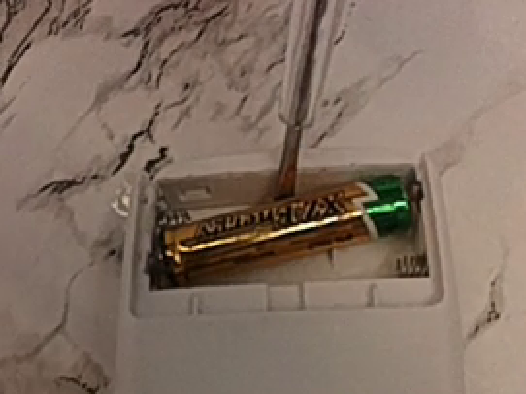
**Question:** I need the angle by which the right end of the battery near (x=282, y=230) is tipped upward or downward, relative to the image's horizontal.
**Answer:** upward by 13°

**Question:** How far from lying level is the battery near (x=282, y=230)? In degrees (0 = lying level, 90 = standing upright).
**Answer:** 7°

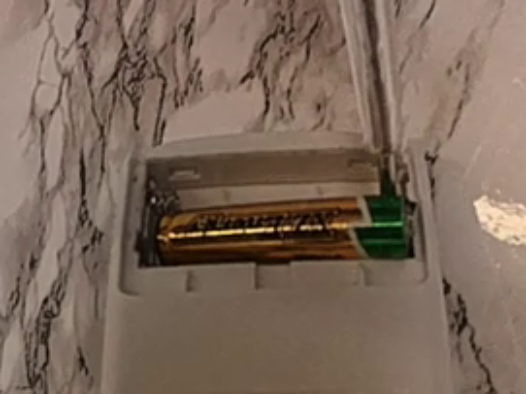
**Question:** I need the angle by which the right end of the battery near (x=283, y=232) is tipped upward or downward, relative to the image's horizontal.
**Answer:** upward by 3°

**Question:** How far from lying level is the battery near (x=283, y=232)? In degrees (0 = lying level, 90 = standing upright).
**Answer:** 20°

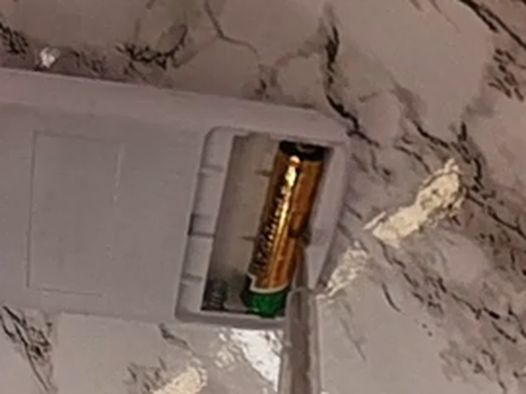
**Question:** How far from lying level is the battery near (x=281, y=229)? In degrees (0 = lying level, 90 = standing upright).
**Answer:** 10°

